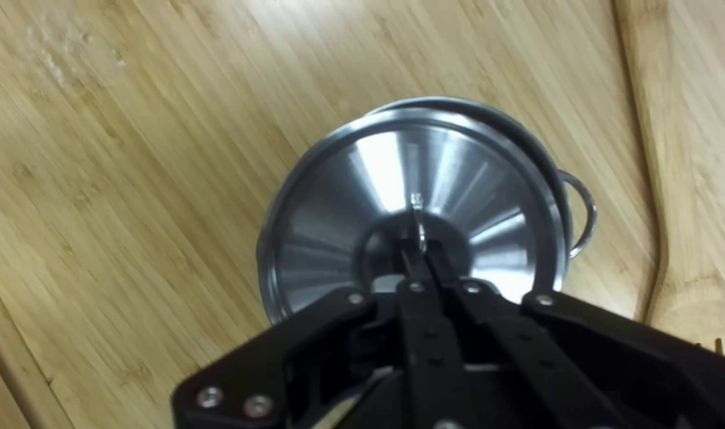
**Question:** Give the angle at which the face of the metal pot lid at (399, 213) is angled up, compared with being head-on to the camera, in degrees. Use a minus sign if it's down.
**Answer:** -5

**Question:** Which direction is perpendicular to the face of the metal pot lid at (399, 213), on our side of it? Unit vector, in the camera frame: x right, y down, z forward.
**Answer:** x=0.03, y=0.08, z=-1.00

